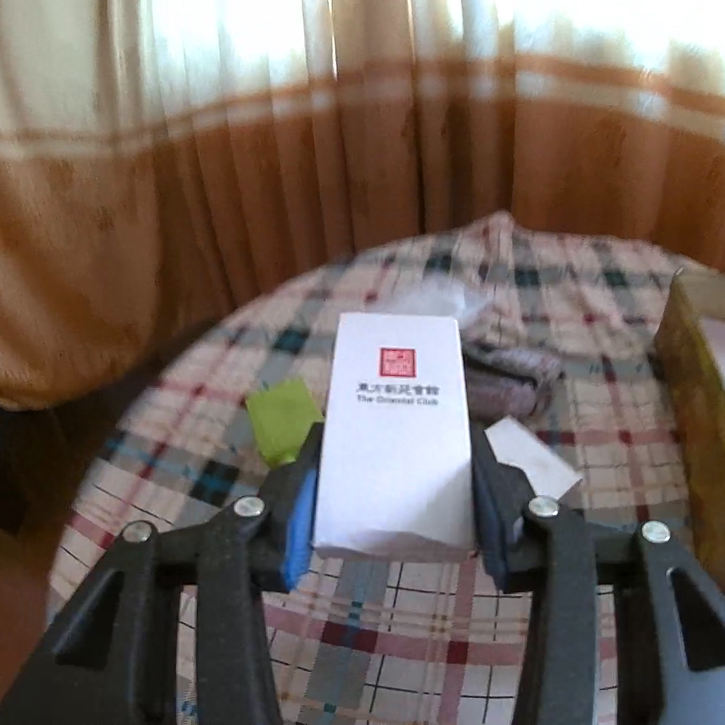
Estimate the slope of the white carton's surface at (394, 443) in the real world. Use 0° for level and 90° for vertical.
11°
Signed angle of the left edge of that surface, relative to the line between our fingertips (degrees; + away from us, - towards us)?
-1
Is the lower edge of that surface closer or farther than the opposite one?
closer
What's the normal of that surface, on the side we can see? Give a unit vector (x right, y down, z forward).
[-0.04, -0.58, -0.81]
